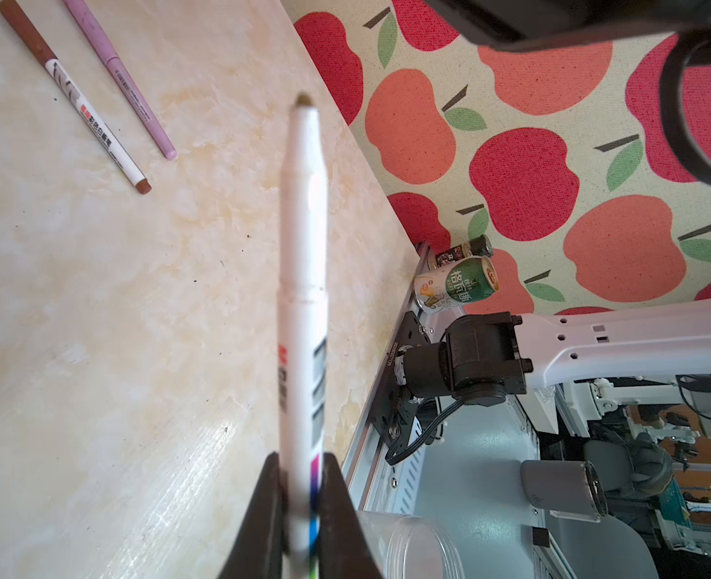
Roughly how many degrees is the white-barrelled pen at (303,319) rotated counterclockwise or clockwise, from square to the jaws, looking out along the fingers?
0°
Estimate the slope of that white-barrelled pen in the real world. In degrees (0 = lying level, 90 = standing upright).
29°
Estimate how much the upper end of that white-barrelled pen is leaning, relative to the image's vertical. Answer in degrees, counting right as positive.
0
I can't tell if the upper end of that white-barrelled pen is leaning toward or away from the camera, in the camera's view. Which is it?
toward the camera
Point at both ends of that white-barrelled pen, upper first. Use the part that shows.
(304,93) and (301,578)
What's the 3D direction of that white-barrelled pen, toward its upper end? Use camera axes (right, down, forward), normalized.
(0.06, -0.95, -0.32)
